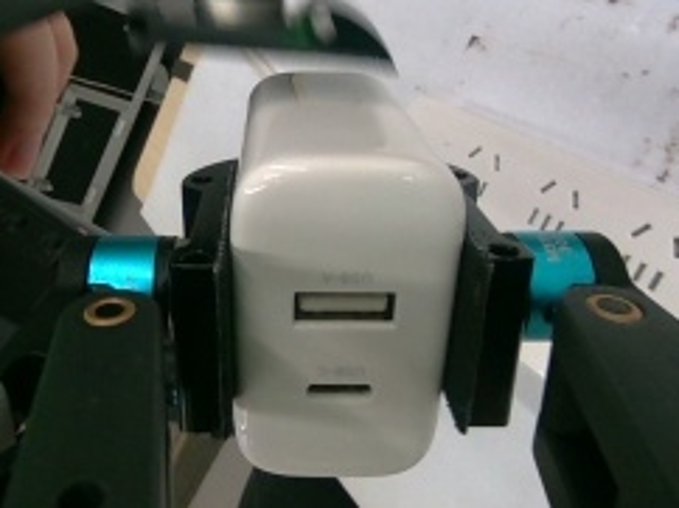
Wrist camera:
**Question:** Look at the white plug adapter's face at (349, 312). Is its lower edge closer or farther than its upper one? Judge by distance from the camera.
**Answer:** Farther.

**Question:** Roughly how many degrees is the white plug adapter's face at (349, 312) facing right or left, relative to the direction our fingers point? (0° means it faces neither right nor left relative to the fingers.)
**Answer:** 1 degree left.

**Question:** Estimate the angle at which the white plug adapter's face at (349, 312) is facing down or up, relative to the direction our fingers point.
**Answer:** 2 degrees down.

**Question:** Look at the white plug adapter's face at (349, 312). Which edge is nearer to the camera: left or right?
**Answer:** The left edge.

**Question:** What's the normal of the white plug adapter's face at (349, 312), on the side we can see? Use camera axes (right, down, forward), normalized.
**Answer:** [0.11, 0.46, -0.88]

